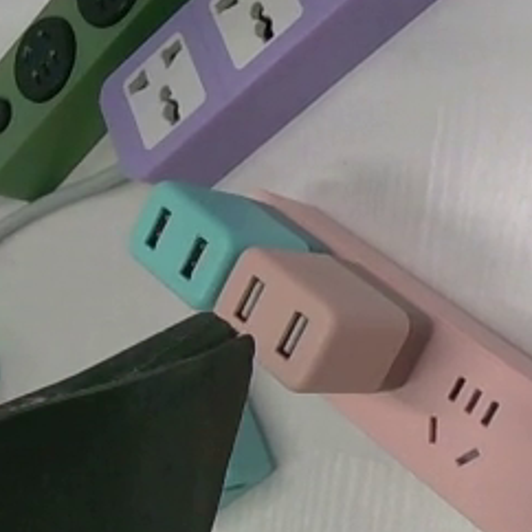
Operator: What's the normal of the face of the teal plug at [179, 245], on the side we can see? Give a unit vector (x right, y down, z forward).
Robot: x=-0.68, y=-0.11, z=-0.72
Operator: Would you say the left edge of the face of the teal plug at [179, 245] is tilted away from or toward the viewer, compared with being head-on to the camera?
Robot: away
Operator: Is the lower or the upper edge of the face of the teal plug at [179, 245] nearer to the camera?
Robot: lower
